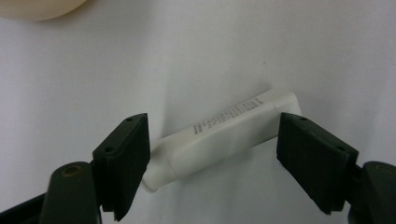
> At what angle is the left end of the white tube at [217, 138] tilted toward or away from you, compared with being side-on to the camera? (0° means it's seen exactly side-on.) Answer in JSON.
{"direction": "away", "degrees": 1}
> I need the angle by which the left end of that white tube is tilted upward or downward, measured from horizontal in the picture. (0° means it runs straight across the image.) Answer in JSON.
{"direction": "down", "degrees": 26}
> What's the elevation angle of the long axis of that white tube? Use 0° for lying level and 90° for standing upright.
3 degrees.
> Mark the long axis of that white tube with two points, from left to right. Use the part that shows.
[138, 176] and [296, 98]
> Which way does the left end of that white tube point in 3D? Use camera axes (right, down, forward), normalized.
x=-0.89, y=0.45, z=0.05
